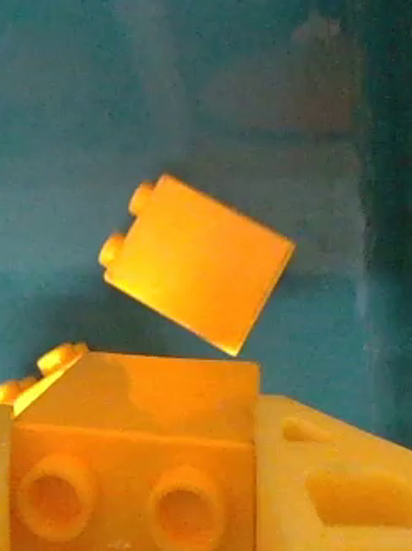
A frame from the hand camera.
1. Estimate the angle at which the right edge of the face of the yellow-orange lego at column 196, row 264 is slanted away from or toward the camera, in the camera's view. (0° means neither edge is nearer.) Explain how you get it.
Normal (right, down, forward): [-0.03, -0.08, -1.00]
Result: Toward by 3°
